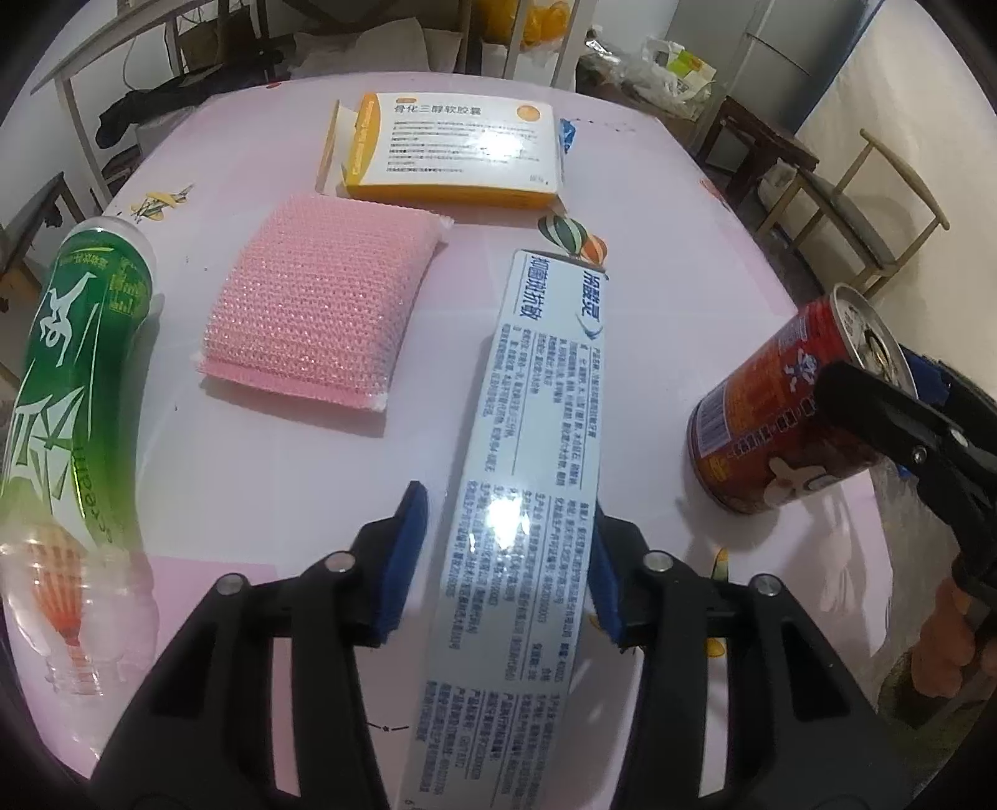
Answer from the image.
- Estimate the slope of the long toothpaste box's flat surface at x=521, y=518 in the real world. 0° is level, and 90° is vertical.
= 1°
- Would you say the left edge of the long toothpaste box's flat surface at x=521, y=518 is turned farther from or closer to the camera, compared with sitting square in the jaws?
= Closer
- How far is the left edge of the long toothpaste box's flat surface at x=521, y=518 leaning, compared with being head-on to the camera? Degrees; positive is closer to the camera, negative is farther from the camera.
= 12
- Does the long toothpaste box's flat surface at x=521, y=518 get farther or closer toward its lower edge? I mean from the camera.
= Closer
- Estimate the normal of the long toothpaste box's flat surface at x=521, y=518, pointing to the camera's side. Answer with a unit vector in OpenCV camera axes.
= [0.16, -0.44, -0.88]
